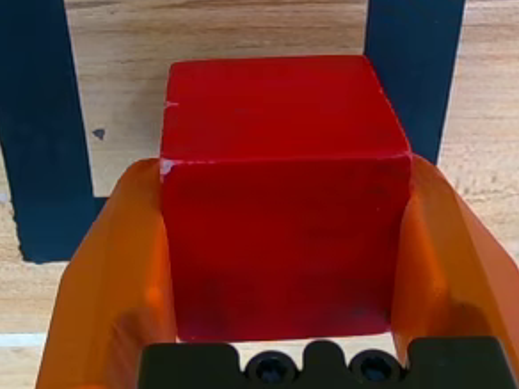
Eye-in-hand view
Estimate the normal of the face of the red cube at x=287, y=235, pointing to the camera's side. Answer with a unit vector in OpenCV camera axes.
x=0.04, y=0.58, z=-0.82
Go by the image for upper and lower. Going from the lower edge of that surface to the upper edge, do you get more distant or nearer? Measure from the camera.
nearer
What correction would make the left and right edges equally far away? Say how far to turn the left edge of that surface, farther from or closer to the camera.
turn it farther from the camera by 5°
